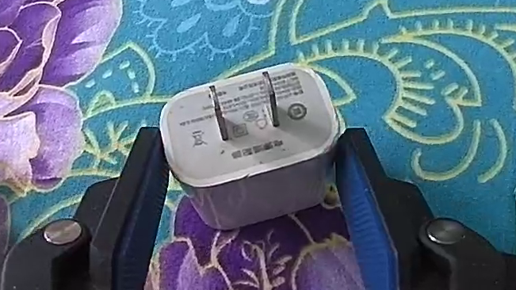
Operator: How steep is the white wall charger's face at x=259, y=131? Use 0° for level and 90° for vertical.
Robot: 6 degrees.
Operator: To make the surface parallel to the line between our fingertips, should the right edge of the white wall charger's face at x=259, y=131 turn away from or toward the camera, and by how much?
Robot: Turn it 5 degrees away from the camera.
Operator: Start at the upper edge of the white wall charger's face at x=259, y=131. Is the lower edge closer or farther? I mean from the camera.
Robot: Closer.
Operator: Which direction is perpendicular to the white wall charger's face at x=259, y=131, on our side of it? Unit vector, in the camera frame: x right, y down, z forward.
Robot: (-0.07, -0.33, -0.94)
